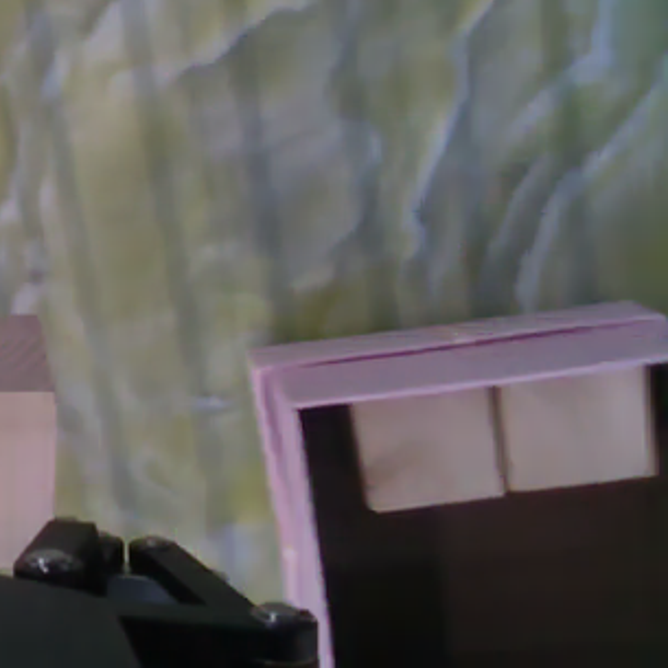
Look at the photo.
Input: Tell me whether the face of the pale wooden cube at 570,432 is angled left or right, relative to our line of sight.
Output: right
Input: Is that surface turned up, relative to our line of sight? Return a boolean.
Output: false
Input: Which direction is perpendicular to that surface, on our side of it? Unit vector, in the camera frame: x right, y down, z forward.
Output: [0.08, 0.37, -0.93]
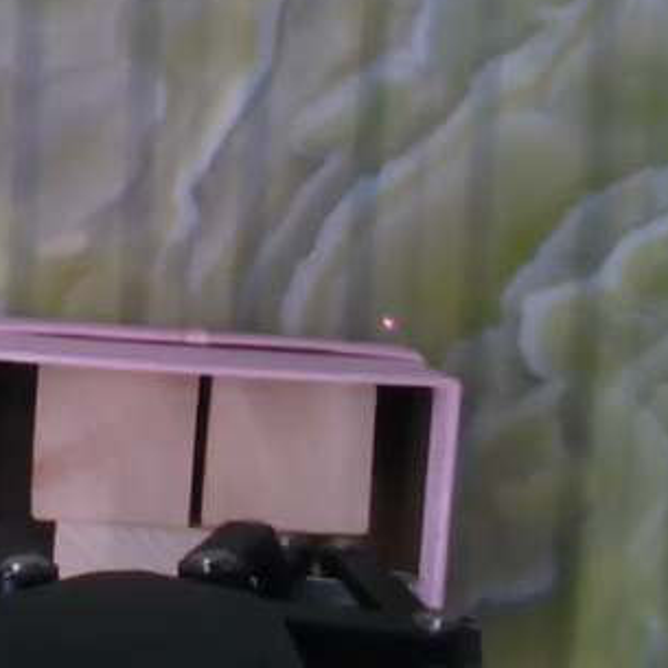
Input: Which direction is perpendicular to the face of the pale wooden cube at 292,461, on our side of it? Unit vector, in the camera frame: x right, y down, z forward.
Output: [0.20, 0.16, -0.97]
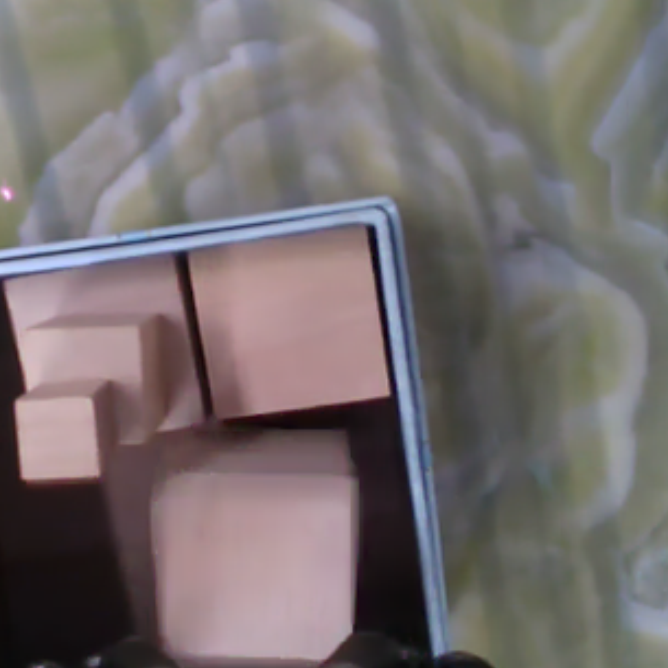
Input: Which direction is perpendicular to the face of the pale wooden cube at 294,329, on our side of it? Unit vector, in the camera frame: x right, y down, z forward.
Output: [-0.04, 0.19, -0.98]
